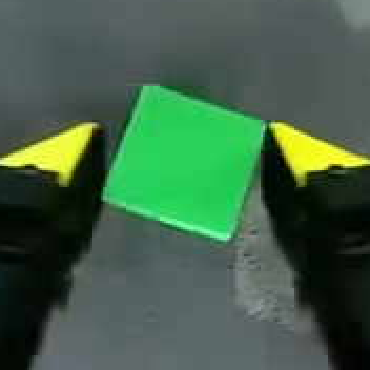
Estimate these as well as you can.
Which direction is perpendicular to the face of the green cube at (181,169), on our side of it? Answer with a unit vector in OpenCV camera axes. (0.07, -0.04, -1.00)
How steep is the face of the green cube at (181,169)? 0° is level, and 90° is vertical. 1 degree
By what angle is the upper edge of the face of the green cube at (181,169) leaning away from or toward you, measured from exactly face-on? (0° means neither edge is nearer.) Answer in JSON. {"direction": "away", "degrees": 5}
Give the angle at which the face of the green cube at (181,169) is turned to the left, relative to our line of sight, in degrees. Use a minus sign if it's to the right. -4
